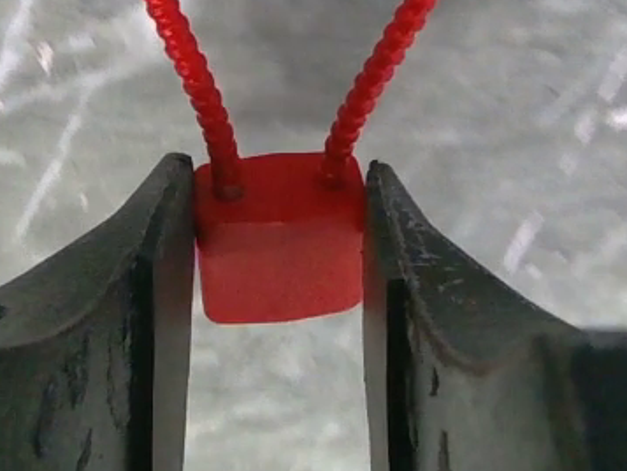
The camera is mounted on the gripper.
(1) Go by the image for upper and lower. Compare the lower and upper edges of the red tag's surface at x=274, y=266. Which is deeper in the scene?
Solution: the lower edge
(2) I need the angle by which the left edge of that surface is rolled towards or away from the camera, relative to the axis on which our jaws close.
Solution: 7° towards the camera
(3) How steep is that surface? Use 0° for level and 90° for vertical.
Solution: 1°
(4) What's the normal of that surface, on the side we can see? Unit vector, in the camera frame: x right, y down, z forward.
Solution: [0.11, 0.74, -0.66]
